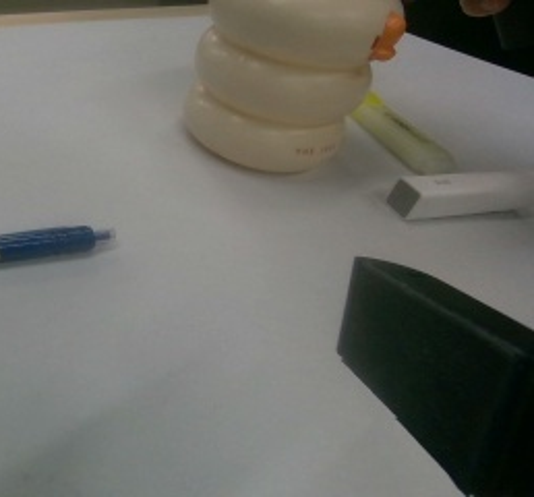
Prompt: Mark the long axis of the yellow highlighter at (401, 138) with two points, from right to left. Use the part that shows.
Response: (446, 174) and (359, 104)

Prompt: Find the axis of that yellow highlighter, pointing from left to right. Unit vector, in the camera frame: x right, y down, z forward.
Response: x=0.39, y=0.69, z=-0.61

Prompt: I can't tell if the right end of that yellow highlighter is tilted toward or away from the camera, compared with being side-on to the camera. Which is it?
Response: Toward the camera

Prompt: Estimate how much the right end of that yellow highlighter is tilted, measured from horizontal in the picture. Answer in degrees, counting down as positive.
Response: 39

